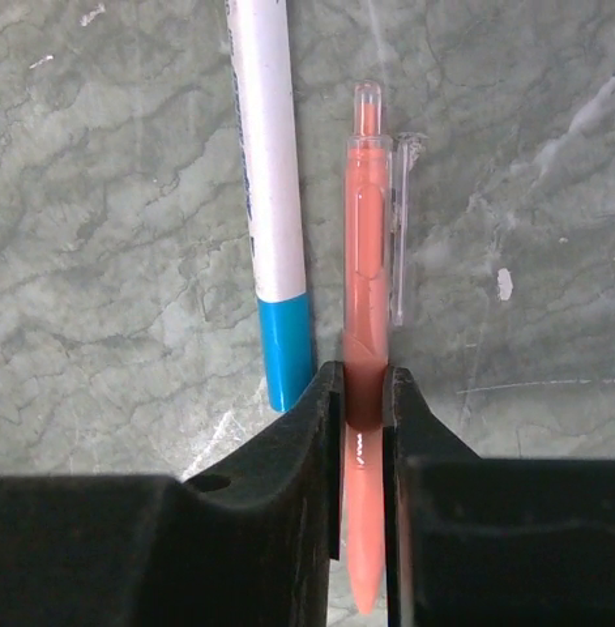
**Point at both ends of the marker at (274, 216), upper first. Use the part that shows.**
(256, 0) and (292, 410)

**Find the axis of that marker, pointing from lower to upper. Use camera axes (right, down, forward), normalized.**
x=-0.07, y=-0.95, z=-0.30

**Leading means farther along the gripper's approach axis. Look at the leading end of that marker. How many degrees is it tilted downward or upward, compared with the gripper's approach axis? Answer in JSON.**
{"direction": "up", "degrees": 58}

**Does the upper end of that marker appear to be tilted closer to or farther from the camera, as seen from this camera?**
closer

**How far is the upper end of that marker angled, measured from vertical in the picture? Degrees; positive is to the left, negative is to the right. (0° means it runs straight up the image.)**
5

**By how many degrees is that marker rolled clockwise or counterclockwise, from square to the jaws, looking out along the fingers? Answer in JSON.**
{"direction": "CCW", "degrees": 2}

